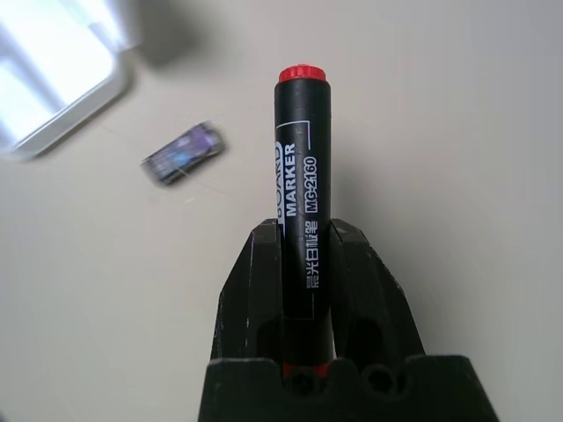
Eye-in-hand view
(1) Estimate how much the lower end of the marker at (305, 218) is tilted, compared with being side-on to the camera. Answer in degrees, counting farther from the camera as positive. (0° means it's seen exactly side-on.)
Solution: 3
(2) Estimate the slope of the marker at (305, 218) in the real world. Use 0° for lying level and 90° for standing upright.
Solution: 5 degrees
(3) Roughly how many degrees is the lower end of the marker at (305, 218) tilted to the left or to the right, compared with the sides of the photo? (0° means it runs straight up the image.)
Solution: 1 degree to the right
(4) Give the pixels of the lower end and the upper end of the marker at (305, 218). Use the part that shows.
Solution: (308, 373) and (301, 65)
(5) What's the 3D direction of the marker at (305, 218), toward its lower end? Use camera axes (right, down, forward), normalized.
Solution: x=0.03, y=1.00, z=0.02
